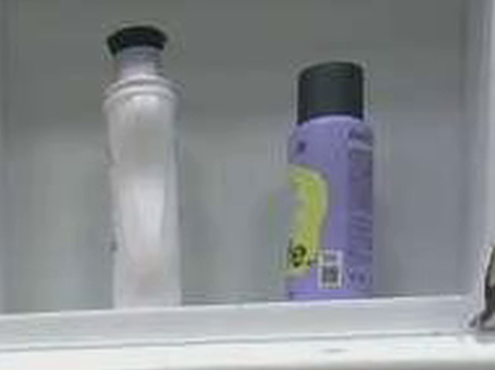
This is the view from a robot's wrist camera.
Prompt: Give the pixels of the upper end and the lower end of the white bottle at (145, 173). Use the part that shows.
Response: (138, 26) and (150, 307)

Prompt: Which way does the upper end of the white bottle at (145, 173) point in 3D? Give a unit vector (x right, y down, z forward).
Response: x=-0.06, y=-0.94, z=0.32

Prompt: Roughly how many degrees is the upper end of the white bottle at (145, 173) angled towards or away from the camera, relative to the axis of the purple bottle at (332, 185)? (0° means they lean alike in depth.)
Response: 0°

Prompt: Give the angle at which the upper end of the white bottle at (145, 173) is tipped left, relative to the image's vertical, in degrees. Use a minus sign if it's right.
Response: 2

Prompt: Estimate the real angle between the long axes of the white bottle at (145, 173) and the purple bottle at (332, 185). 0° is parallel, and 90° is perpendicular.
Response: 2°

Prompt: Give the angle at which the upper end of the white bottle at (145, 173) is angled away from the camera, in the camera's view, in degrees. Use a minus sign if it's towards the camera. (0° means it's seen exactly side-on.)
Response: 20

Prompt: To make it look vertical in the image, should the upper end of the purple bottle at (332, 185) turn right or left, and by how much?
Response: 0°

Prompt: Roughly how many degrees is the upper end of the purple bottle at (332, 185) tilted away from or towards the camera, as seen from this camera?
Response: away by 19°

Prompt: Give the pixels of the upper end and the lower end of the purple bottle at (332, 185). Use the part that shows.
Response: (333, 62) and (331, 299)

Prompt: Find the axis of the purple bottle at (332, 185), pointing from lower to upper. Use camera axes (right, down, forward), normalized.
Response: x=-0.02, y=-0.94, z=0.33

